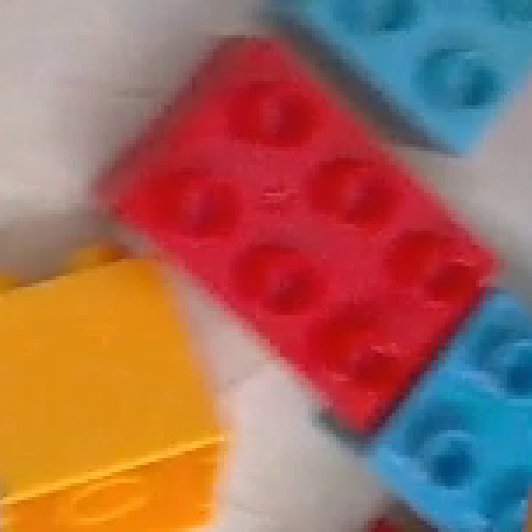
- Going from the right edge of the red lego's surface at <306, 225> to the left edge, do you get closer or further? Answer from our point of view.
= closer
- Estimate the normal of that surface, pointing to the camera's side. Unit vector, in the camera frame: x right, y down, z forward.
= [0.35, 0.19, -0.92]
